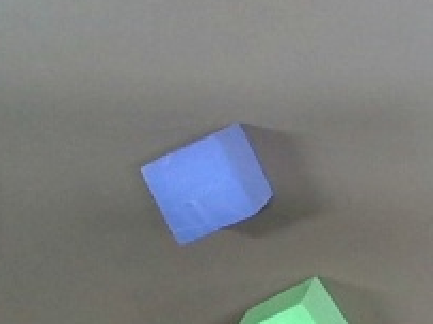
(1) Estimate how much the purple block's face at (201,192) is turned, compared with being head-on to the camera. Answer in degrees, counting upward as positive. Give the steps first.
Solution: Normal (right, down, forward): [-0.31, 0.18, -0.93]
Result: -13
